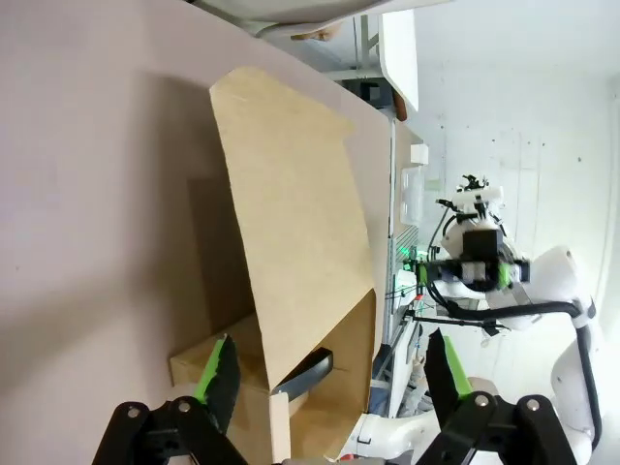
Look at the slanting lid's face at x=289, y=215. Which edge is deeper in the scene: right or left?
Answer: Right.
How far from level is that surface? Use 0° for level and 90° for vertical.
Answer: 10°.
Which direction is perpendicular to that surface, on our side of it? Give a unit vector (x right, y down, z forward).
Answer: (0.90, -0.10, -0.42)
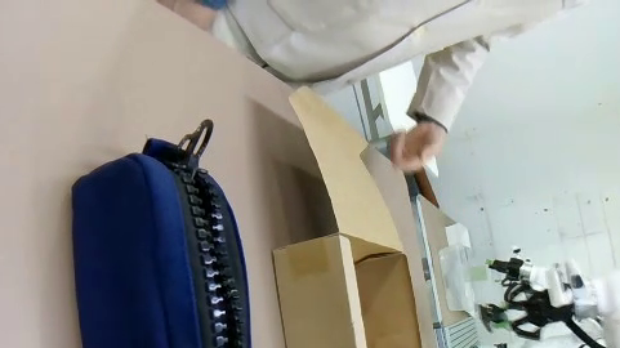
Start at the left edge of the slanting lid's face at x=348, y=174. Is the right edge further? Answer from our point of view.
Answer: Yes.
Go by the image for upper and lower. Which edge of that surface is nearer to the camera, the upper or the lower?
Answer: Lower.
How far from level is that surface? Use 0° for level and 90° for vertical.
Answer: 10°.
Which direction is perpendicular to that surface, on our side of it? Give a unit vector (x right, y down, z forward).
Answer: (0.84, -0.43, -0.33)
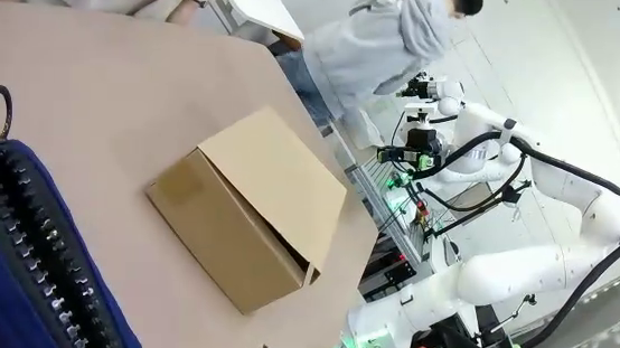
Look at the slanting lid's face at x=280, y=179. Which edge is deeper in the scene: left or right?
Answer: Right.
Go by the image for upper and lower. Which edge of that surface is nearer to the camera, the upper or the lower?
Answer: Lower.
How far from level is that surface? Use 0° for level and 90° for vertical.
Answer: 7°.
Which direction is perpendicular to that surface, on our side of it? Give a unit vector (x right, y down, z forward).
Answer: (0.73, -0.58, -0.36)
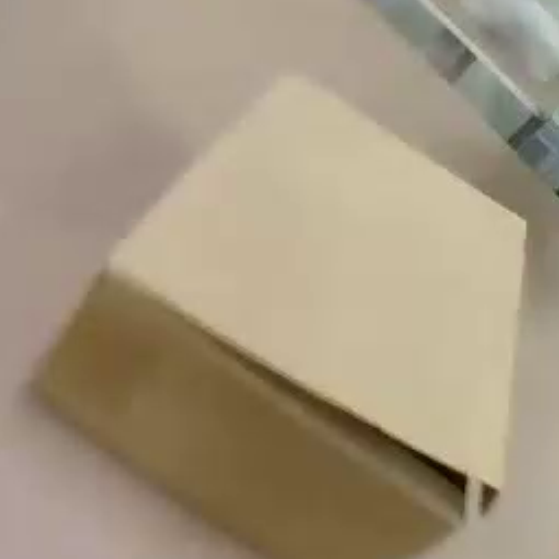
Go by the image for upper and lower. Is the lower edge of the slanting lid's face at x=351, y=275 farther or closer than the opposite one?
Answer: Closer.
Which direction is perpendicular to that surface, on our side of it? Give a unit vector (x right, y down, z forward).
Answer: (0.42, -0.68, -0.60)
